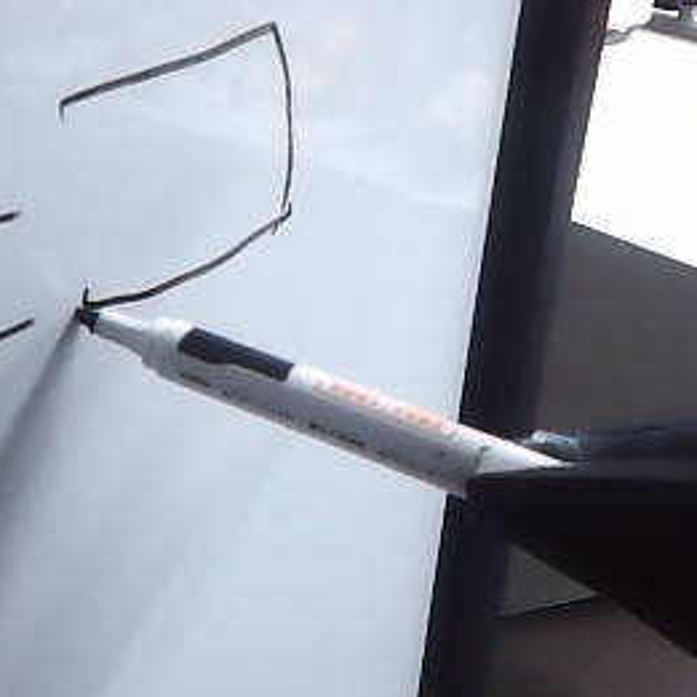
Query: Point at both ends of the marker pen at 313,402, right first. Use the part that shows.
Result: 550,494 and 77,309
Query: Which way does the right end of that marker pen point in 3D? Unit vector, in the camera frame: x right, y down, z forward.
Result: [0.89, 0.33, -0.31]
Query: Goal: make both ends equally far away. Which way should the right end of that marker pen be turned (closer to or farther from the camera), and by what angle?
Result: Turn it 20 degrees farther from the camera
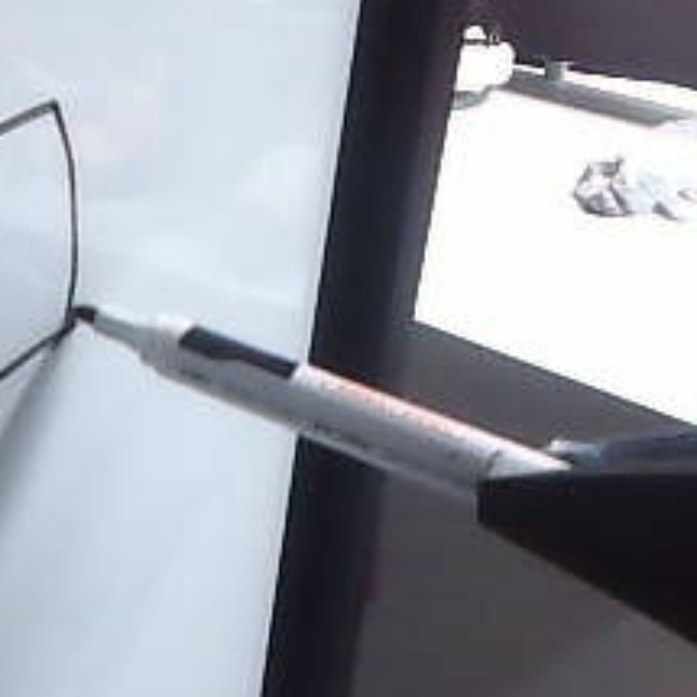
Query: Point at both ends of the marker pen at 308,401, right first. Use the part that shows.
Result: 551,496 and 76,309
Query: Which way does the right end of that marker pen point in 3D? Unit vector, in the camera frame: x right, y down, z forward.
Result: [0.88, 0.34, -0.32]
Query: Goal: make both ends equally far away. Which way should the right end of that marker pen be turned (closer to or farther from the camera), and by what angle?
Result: Turn it 20 degrees farther from the camera
